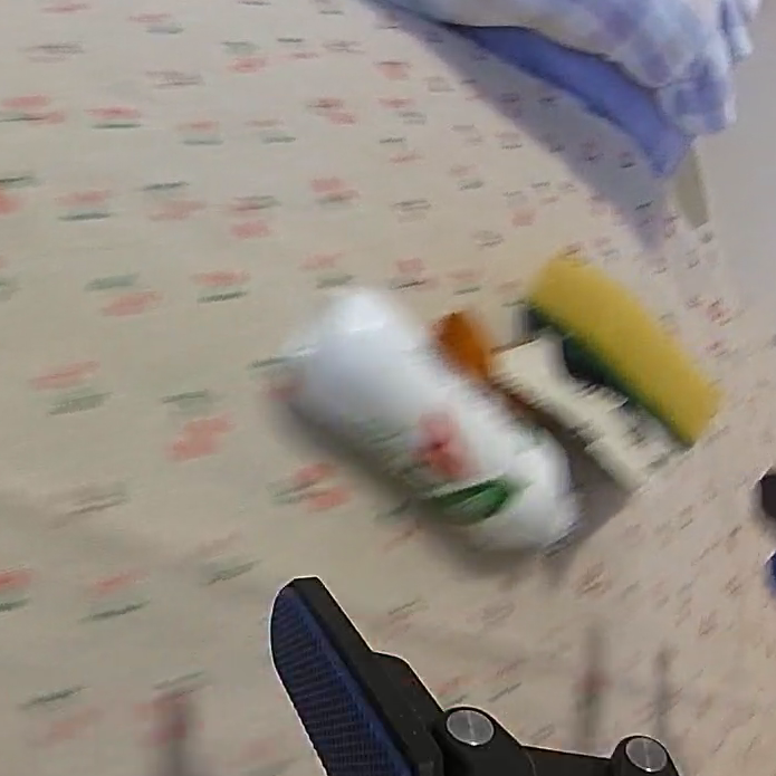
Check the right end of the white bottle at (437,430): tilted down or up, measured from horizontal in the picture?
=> Down
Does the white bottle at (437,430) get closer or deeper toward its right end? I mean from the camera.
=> Deeper
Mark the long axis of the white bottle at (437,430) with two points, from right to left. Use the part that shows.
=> (563,541) and (303,325)
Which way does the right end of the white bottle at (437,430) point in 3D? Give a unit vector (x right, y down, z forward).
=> (0.75, 0.57, 0.33)
